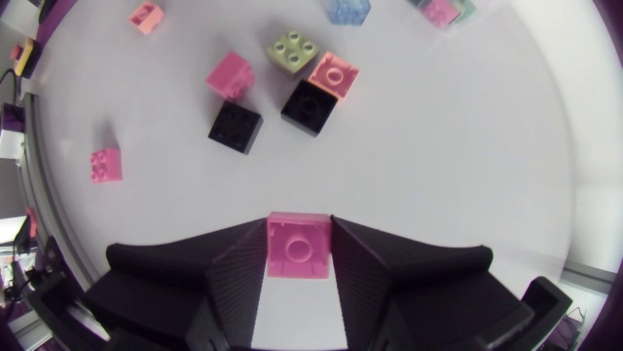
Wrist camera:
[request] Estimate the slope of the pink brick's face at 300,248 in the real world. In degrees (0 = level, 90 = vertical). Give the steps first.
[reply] Normal (right, down, forward): x=0.03, y=0.11, z=-0.99
Up: x=0.10, y=0.01, z=-0.99
Result: 7 deg
